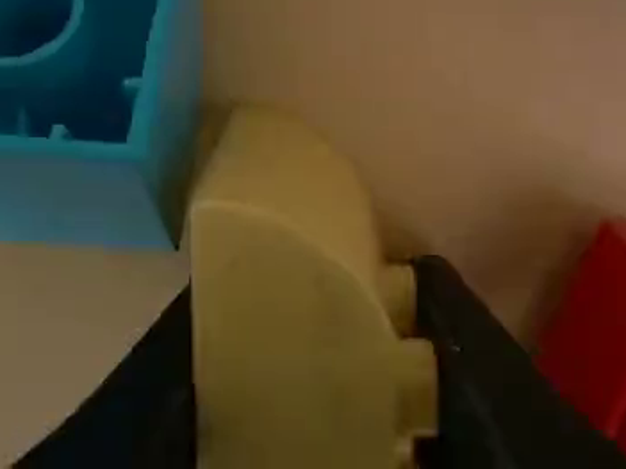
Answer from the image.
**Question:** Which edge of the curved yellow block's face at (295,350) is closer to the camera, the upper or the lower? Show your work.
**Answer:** Normal (right, down, forward): x=0.02, y=0.37, z=-0.93
Result: The upper edge.

